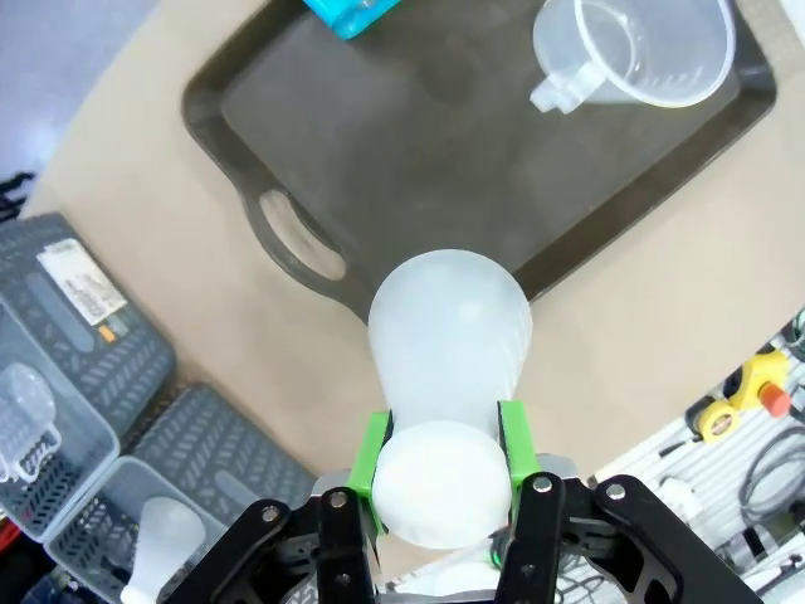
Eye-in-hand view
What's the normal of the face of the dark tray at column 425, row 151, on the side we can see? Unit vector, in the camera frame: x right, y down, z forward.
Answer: x=-0.04, y=0.37, z=-0.93
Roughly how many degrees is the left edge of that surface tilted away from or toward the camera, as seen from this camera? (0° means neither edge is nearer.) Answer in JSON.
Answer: {"direction": "none", "degrees": 0}
